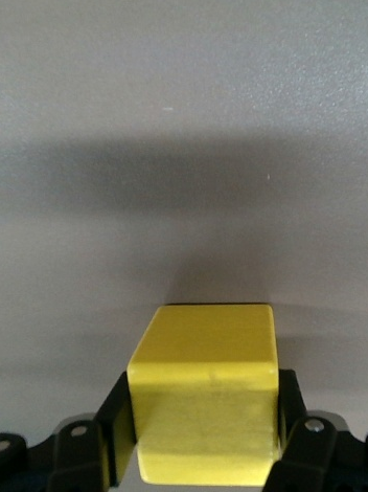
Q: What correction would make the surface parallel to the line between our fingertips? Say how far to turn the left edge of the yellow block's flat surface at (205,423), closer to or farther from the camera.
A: turn it closer to the camera by 3 deg
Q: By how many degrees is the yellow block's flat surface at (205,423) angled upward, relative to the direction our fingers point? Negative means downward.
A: -8
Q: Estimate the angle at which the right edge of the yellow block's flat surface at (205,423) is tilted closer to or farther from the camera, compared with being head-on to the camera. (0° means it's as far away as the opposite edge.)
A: closer to the camera by 8 deg
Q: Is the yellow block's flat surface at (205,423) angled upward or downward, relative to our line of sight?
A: downward
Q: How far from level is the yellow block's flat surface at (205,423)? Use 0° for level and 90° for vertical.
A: 2 deg
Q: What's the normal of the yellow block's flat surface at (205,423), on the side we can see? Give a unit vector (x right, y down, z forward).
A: x=-0.16, y=0.26, z=-0.95
